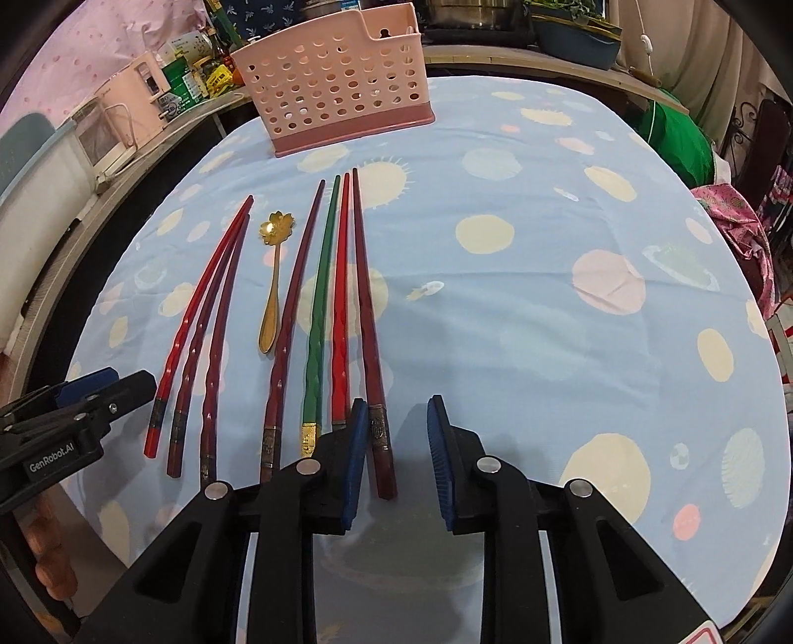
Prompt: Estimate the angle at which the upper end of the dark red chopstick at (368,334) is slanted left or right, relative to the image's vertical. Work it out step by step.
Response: Ends: upper (354,168); lower (389,499)
Result: 6° left

